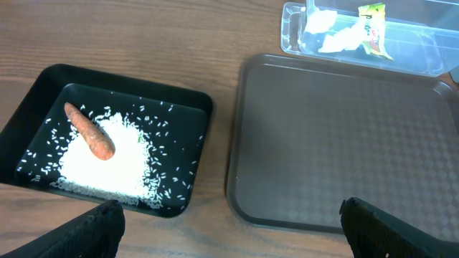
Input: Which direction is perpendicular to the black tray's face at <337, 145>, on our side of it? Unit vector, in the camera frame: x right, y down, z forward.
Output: x=0.06, y=-0.40, z=-0.91
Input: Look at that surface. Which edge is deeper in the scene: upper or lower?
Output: Upper
